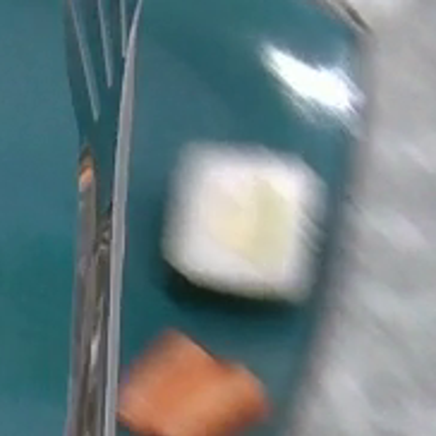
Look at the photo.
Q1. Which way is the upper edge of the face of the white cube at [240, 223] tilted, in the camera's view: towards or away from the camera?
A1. away from the camera

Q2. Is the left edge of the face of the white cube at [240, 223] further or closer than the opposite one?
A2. closer

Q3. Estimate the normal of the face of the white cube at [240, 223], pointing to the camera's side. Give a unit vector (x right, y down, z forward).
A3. x=0.23, y=-0.34, z=-0.91

